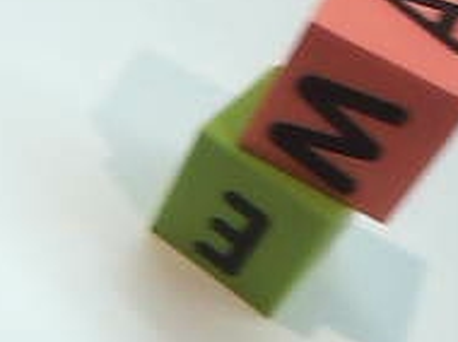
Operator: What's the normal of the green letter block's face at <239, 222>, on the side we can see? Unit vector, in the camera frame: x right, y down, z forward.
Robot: [-0.46, 0.44, -0.77]
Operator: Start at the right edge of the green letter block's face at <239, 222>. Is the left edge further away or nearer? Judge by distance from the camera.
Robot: further away
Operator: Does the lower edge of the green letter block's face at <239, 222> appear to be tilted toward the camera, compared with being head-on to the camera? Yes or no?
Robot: no
